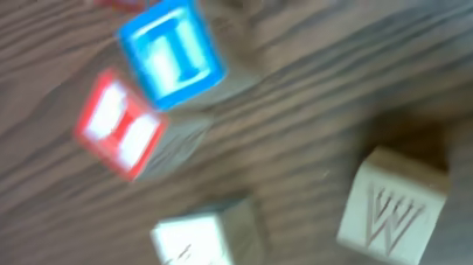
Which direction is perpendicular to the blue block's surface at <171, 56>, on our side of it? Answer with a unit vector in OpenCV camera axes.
(-0.50, 0.17, -0.85)
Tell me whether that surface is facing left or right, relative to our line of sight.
left
